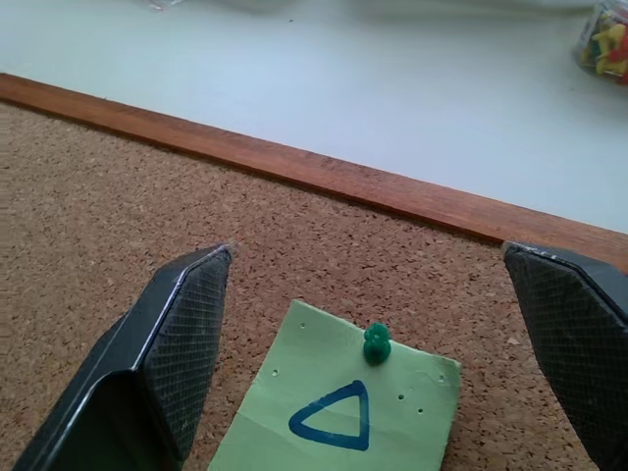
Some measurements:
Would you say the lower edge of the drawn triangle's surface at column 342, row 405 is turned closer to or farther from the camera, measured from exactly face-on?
Closer.
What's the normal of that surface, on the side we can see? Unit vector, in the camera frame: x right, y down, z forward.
x=-0.04, y=-0.58, z=-0.81
